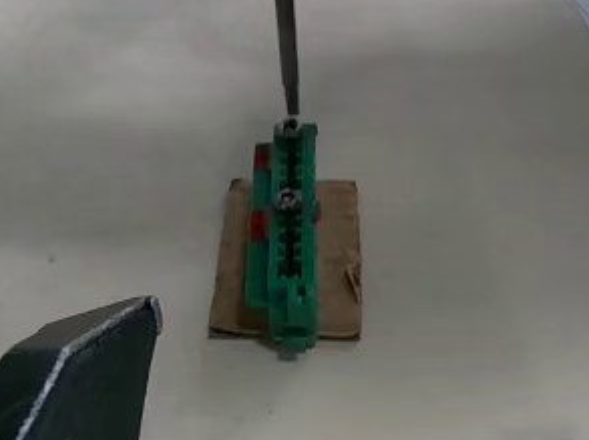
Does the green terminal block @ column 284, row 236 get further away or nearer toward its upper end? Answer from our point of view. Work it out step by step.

Ends: upper column 285, row 121; lower column 284, row 350
Axis, lower to upper (right, down, forward): [0.00, -0.77, 0.64]
Result: Further away

